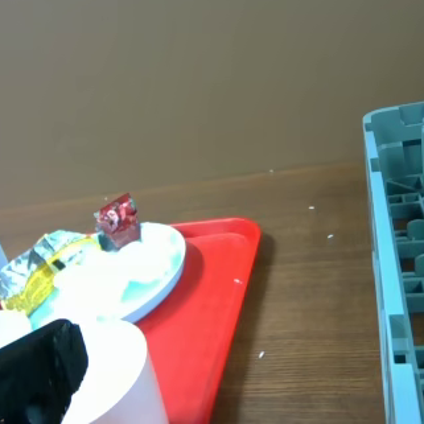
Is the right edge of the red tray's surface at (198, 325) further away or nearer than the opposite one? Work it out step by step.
Normal (right, down, forward): x=-0.27, y=-0.85, z=-0.45
Result: Nearer
